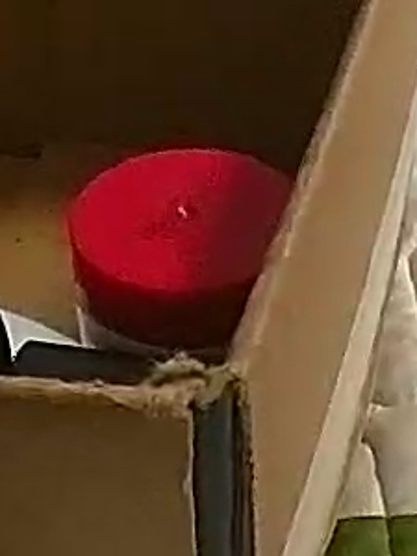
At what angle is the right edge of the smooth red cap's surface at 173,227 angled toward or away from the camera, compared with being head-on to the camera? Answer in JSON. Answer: {"direction": "toward", "degrees": 4}
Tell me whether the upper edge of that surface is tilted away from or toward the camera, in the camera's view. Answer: away
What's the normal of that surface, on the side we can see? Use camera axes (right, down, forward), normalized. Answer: [-0.02, -0.73, -0.68]
